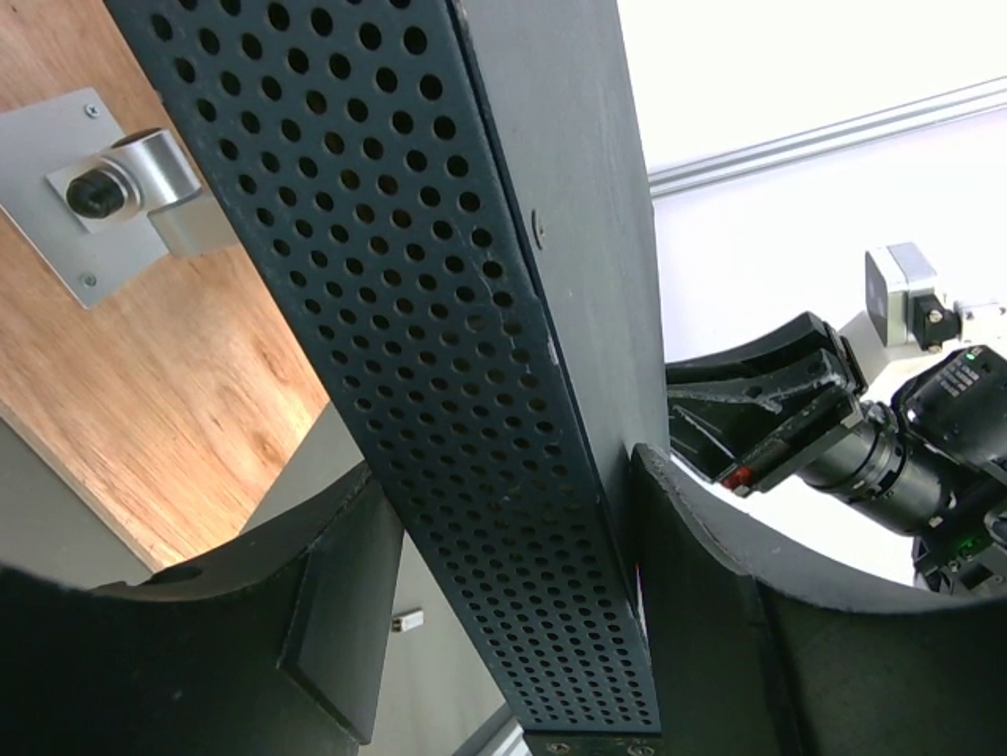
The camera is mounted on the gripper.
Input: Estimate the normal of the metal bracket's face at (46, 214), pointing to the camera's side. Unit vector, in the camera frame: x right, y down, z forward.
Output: (0.91, -0.19, -0.36)
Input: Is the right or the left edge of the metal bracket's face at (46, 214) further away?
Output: Right
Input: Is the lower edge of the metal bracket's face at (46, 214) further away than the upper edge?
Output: No
